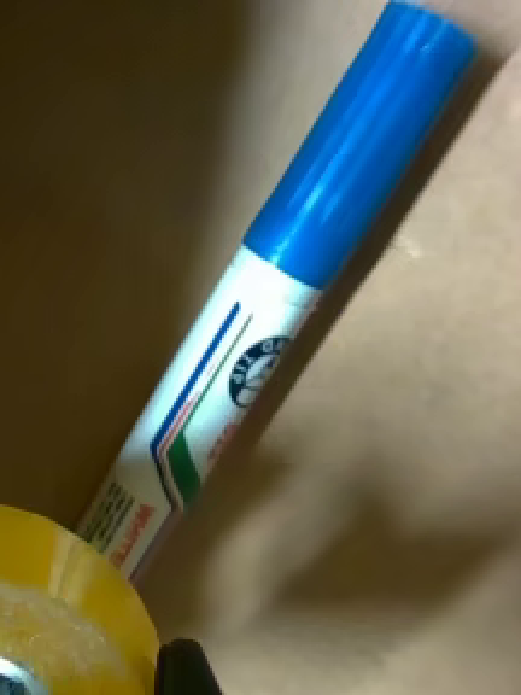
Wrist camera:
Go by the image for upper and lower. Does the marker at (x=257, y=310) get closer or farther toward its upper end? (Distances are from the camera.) closer
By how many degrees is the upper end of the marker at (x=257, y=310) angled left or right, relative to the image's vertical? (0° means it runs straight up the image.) 31 degrees right
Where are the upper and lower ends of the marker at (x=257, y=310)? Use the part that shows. (x=438, y=15) and (x=104, y=560)
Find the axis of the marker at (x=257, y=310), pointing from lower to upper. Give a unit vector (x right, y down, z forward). (0.51, -0.83, -0.22)
